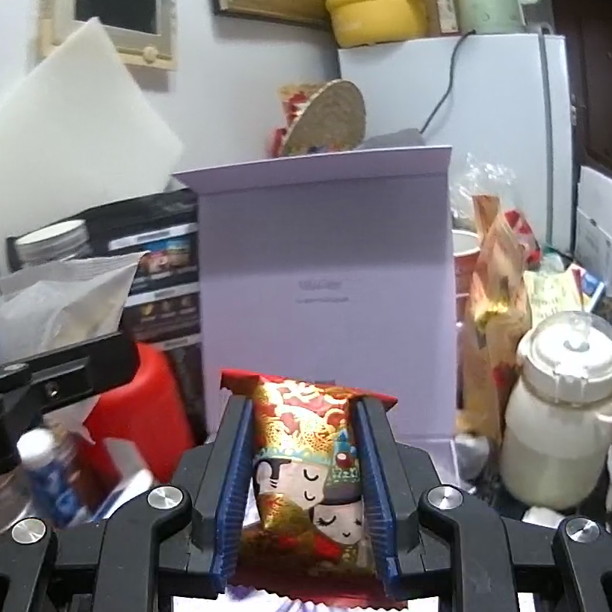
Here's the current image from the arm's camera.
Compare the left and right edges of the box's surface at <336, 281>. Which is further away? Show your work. Normal (right, down, forward): x=-0.22, y=0.03, z=-0.97
Result: Left
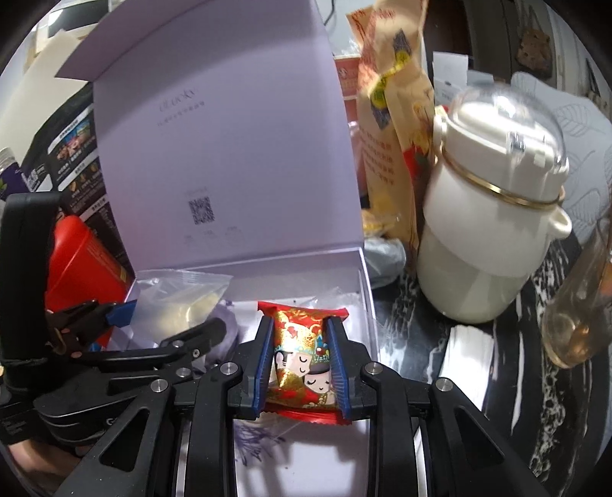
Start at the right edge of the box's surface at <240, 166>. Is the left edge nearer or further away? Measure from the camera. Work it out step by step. Normal (right, down, forward): x=-0.11, y=0.40, z=-0.91
Result: Further away
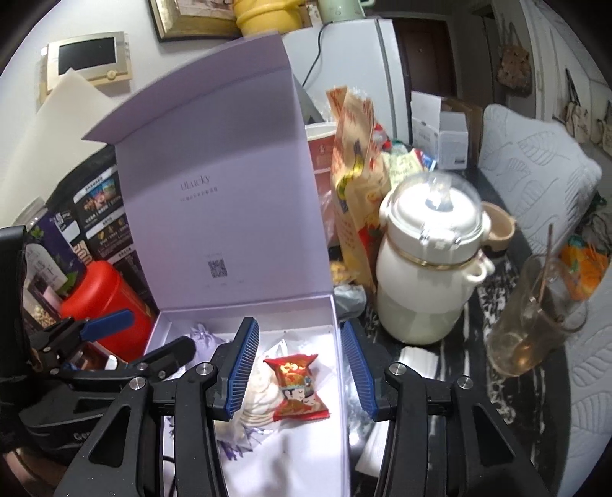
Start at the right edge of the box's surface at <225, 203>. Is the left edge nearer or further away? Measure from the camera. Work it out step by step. Normal (right, down, forward): x=-0.08, y=0.29, z=-0.95
Result: Further away
